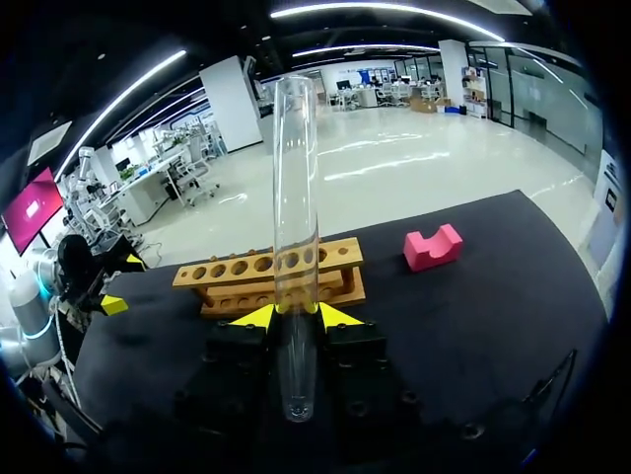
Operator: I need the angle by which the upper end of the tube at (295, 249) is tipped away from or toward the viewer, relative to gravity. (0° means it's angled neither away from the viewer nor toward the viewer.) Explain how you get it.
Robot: Ends: upper (295, 76); lower (298, 421)
Axis, lower to upper (right, down, forward): [0.00, -1.00, -0.07]
Up: [-0.19, -0.75, -0.63]
Result: 32° away from the viewer
